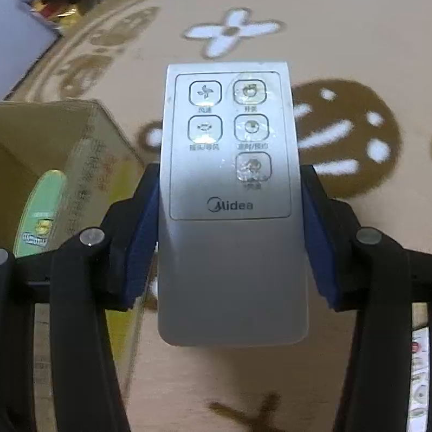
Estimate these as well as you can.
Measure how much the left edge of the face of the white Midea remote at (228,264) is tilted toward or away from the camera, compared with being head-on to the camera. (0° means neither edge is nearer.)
4° away from the camera
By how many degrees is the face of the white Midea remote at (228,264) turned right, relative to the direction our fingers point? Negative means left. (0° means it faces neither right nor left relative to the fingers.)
-4
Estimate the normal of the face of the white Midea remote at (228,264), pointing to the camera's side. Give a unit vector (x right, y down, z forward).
x=-0.10, y=0.03, z=-0.99
